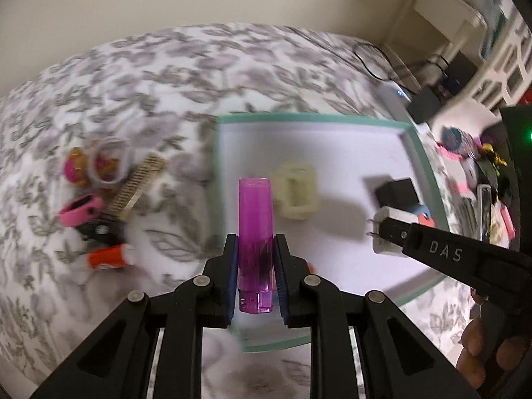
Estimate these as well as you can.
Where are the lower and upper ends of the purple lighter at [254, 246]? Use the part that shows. [253, 313] and [256, 177]
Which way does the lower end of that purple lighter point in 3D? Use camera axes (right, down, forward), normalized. x=-0.01, y=0.99, z=-0.14
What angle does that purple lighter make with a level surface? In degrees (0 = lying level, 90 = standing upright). 11 deg
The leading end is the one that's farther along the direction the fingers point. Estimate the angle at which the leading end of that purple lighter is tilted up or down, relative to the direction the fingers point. up by 63 deg
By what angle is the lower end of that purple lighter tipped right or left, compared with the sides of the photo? left by 1 deg
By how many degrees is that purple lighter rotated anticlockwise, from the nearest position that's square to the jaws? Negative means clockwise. -1
